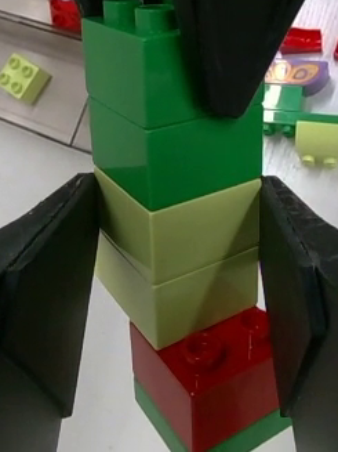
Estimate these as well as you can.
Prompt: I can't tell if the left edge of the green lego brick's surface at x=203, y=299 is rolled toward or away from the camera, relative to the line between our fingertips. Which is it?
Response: toward the camera

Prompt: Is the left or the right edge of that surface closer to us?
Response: the left edge

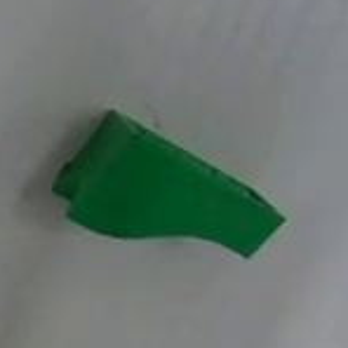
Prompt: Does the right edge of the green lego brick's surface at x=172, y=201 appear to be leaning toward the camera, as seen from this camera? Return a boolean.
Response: false

